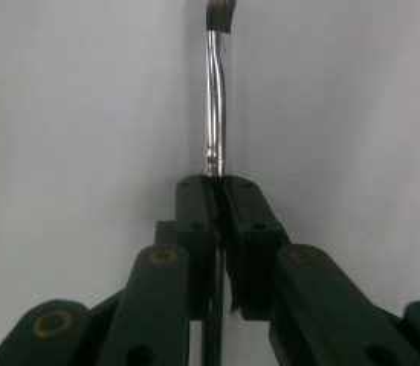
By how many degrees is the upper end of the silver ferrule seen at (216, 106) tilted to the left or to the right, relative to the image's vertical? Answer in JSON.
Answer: {"direction": "right", "degrees": 2}
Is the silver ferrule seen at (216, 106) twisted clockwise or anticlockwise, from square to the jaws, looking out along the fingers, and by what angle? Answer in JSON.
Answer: {"direction": "clockwise", "degrees": 1}
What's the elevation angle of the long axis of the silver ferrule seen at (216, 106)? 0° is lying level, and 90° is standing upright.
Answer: 0 deg
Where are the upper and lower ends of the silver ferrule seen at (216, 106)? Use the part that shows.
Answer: (218, 31) and (214, 176)
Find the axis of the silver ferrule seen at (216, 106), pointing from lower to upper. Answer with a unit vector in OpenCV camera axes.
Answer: x=0.03, y=-0.98, z=-0.21
